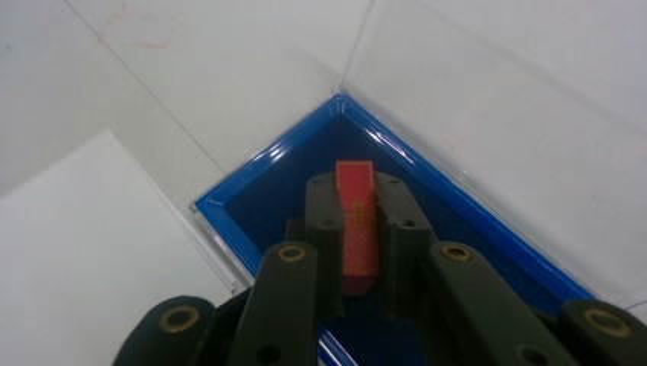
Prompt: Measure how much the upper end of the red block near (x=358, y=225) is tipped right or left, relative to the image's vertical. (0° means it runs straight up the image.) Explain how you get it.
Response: Ends: upper (x=352, y=160); lower (x=364, y=295)
Result: Left by 5 degrees

